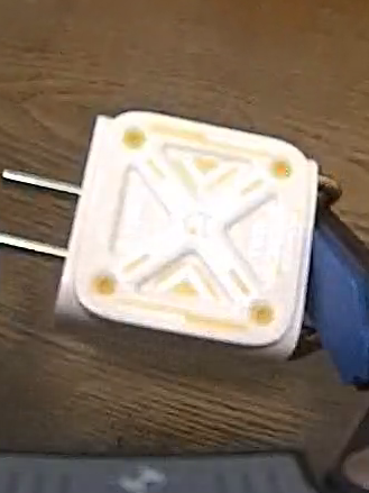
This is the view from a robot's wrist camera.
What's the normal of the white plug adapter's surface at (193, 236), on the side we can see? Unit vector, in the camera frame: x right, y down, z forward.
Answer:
x=0.04, y=-0.31, z=-0.95
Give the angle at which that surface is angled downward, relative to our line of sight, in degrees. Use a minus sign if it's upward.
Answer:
-19
